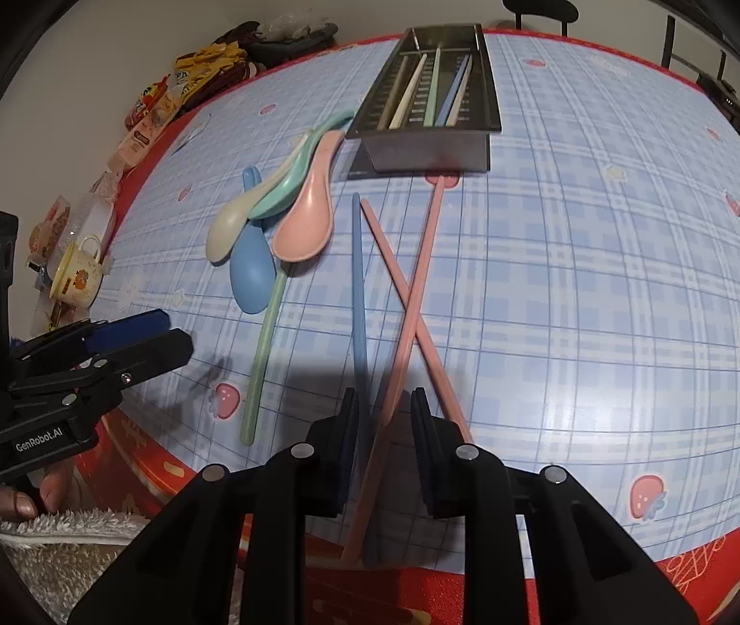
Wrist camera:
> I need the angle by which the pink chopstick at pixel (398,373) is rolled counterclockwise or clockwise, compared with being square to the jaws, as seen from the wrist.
clockwise by 16°
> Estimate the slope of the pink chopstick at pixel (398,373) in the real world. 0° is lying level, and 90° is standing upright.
1°
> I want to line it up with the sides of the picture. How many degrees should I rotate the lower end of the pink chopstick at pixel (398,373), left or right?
turn it right by 13°
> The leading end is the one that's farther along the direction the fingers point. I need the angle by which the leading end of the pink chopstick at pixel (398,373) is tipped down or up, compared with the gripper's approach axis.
up by 58°
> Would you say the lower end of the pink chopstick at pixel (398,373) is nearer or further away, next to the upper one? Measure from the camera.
nearer
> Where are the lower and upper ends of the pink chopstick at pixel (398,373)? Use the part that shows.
(347,565) and (440,175)
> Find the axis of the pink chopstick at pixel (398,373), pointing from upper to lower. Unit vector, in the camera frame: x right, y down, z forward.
x=-0.25, y=0.92, z=-0.29
